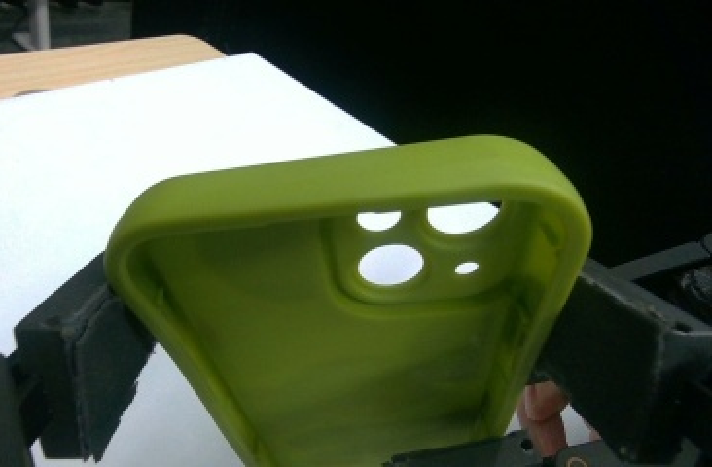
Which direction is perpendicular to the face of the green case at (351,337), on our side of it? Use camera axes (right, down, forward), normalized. x=0.12, y=0.57, z=-0.81
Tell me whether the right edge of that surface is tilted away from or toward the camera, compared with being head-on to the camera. away
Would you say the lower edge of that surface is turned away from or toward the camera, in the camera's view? away
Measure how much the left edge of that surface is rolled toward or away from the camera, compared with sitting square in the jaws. 1 degree toward
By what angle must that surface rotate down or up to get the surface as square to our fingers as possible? turn it 17 degrees up
